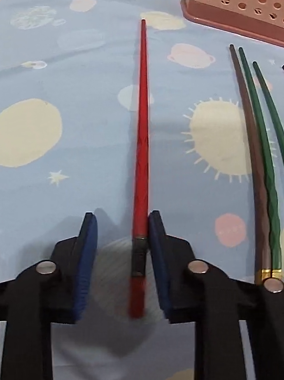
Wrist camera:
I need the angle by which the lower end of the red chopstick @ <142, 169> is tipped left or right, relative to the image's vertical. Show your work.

Ends: lower <135, 318>; upper <143, 19>
Result: 1° left

